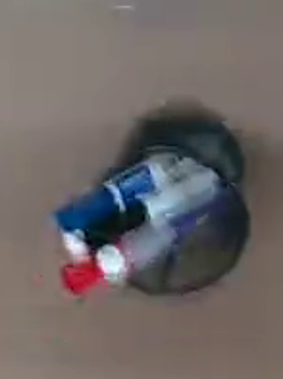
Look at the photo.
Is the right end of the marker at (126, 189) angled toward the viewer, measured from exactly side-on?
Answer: no
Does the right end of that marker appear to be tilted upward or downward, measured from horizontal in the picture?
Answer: upward
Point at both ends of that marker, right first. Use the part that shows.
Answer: (194, 152) and (58, 226)
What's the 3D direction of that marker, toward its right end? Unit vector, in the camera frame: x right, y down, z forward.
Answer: (0.70, -0.39, 0.60)
